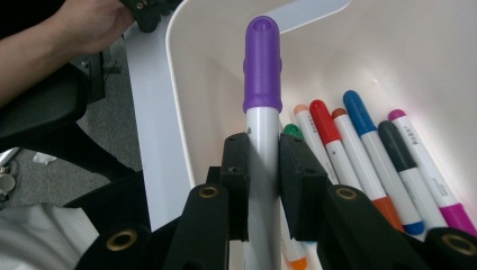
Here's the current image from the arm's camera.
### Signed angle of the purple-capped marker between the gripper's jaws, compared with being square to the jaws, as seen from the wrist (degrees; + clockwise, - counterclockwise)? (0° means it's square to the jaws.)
-1

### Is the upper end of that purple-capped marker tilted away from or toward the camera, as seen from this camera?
Away

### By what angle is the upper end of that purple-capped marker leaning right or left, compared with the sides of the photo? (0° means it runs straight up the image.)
Left by 2°

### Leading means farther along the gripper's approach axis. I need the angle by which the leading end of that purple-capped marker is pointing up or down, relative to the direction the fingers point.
Up by 61°

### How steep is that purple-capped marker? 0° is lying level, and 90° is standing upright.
6°

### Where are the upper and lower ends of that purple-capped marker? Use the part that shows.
(x=260, y=16) and (x=264, y=113)

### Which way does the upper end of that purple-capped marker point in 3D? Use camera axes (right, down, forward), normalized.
x=-0.01, y=-0.98, z=0.18

